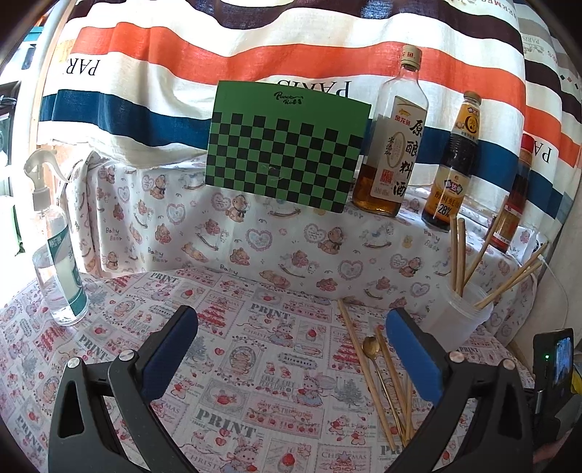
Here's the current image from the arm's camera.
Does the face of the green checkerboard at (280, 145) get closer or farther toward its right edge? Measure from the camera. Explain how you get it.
Normal (right, down, forward): x=-0.13, y=0.46, z=-0.88
Result: Closer.
